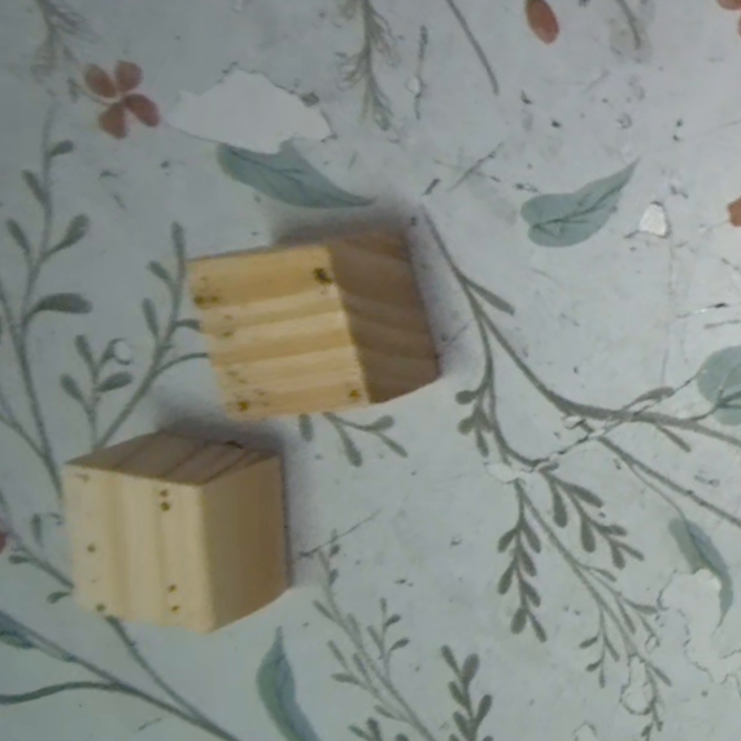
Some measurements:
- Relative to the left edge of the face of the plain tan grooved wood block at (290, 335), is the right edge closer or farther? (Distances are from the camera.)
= closer
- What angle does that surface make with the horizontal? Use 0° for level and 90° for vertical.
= 0 degrees
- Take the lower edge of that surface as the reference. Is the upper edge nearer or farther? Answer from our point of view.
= nearer
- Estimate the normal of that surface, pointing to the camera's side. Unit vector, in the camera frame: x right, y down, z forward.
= (-0.73, 0.28, -0.63)
